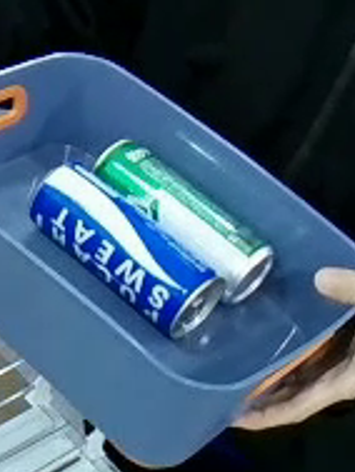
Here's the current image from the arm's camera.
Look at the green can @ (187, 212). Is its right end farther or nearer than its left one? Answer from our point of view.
Nearer.
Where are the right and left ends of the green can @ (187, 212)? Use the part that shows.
(264, 280) and (107, 147)
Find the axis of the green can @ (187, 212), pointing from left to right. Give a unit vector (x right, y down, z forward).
x=0.70, y=0.62, z=-0.35
